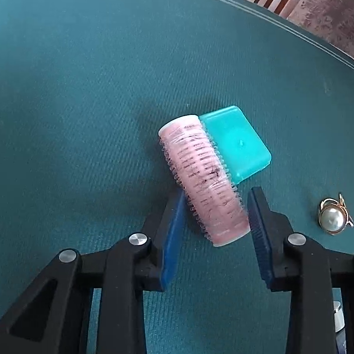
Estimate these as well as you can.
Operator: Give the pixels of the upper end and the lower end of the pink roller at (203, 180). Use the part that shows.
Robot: (175, 119) and (233, 240)
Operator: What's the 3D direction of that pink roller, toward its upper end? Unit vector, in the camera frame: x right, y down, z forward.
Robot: (-0.41, -0.90, 0.15)
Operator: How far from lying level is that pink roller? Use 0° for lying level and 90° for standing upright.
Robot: 4 degrees
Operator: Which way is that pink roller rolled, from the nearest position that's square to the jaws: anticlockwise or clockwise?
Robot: anticlockwise
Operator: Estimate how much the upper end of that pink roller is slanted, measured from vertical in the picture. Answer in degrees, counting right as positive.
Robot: -26
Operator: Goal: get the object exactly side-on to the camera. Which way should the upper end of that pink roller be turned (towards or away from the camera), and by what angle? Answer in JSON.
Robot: {"turn": "towards", "degrees": 6}
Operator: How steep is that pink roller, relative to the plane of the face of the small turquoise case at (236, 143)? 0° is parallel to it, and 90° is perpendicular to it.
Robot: 4 degrees
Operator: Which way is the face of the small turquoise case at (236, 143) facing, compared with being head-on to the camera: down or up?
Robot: up
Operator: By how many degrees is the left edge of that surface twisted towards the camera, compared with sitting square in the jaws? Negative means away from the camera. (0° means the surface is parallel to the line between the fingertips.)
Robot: 22
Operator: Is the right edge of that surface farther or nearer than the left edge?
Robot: farther
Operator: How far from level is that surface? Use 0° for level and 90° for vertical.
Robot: 0 degrees
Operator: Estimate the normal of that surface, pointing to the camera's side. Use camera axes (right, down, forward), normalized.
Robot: (0.26, -0.34, -0.90)
